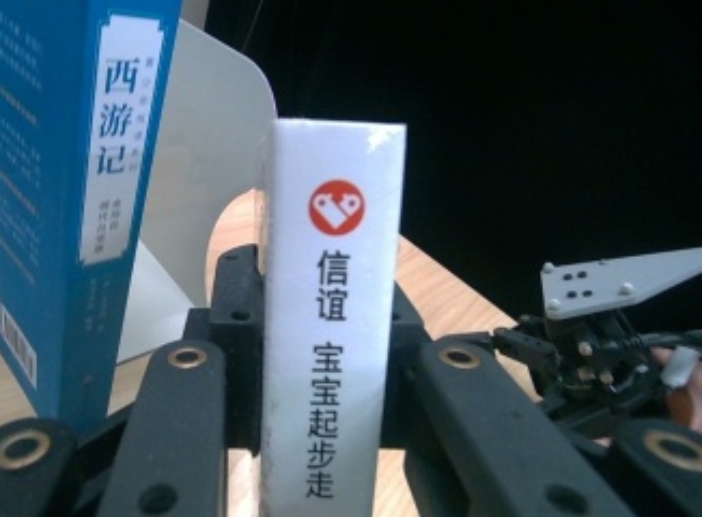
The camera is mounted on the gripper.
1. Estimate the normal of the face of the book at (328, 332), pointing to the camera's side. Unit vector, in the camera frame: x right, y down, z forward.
x=0.18, y=0.24, z=-0.95
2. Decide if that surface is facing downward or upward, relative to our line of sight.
Down
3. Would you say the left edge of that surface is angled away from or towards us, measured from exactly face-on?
Towards
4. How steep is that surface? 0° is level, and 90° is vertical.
68°
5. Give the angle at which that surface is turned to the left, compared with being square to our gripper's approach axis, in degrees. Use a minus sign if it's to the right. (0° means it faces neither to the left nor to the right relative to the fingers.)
2
